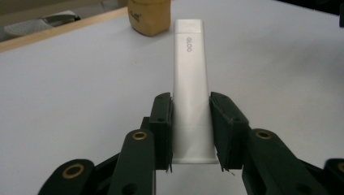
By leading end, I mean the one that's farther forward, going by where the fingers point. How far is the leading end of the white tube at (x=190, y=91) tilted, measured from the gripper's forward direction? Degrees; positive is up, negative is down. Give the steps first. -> Ends: upper (x=186, y=19); lower (x=194, y=163)
Axis, lower to upper (right, down, forward): [-0.01, -0.94, 0.35]
Fingers: [0.00, -0.30, 0.95]
Result: 52
